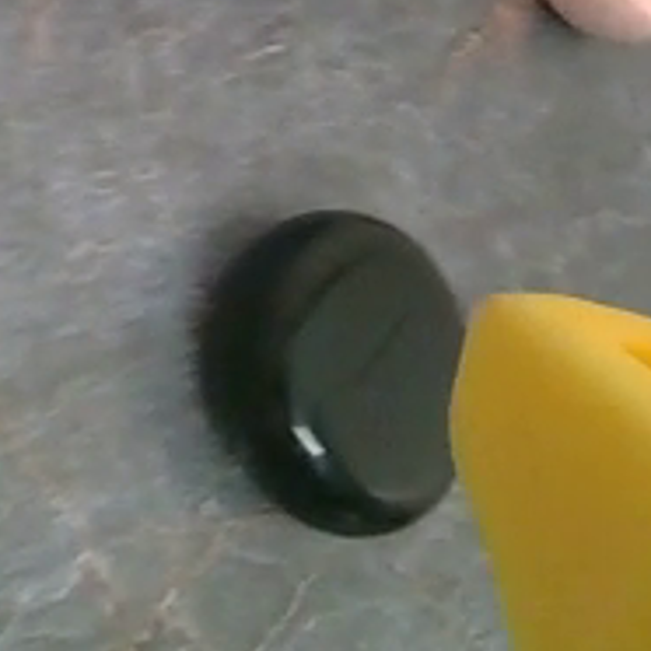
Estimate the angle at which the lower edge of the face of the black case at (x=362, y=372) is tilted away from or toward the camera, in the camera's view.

Toward by 1°.

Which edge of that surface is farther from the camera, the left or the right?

Right.

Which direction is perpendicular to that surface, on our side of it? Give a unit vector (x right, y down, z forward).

x=0.72, y=-0.03, z=-0.69

